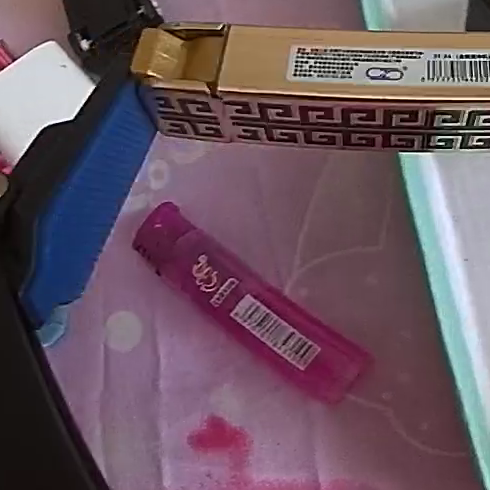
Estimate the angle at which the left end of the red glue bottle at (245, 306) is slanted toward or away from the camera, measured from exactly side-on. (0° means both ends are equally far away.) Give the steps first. Ends: left (146, 217); right (352, 386)
Axis, right to left (right, down, forward): [-0.70, -0.59, 0.40]
Result: 21 degrees away.
